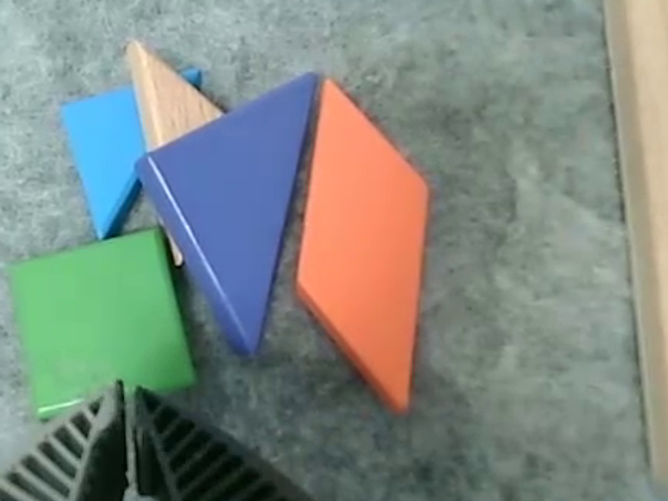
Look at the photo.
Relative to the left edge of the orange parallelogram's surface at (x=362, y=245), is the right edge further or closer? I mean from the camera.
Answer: further
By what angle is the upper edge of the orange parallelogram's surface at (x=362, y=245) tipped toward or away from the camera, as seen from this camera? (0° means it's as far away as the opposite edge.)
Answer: 18 degrees away from the camera
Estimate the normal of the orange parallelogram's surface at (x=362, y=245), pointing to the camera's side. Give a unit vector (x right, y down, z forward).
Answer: [0.11, -0.30, -0.95]
